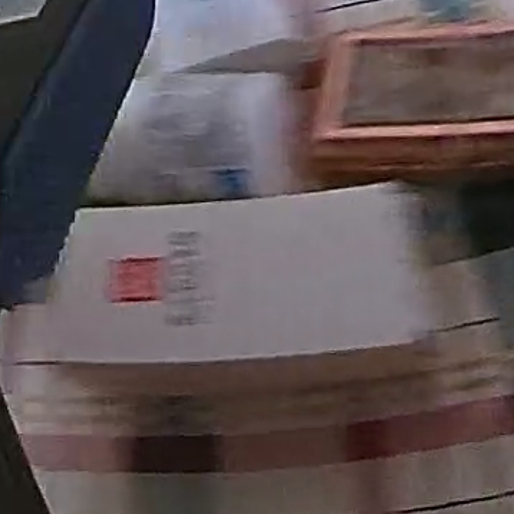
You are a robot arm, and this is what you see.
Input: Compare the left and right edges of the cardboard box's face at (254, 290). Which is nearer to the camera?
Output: the right edge
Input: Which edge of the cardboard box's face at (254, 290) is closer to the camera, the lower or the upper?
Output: the lower edge
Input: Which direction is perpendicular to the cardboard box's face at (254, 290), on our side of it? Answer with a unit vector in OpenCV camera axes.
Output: x=-0.25, y=-0.43, z=-0.87
